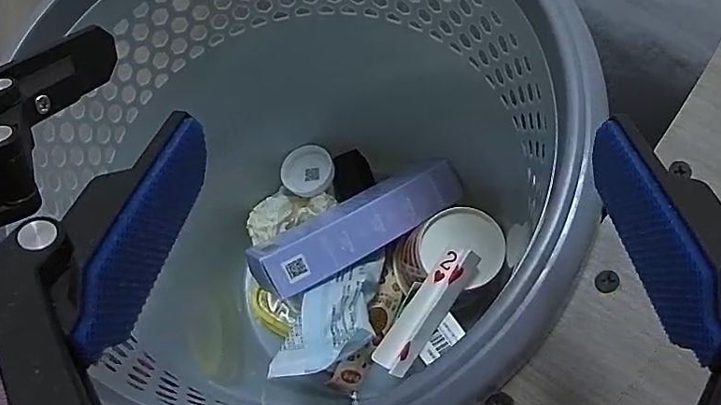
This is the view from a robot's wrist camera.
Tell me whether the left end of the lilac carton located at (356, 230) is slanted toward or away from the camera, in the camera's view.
Toward
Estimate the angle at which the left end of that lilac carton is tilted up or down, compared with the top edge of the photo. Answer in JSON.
{"direction": "down", "degrees": 28}
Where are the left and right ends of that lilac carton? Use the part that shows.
(255, 281) and (454, 174)
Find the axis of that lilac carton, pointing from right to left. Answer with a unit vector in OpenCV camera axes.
x=-0.83, y=0.46, z=-0.32
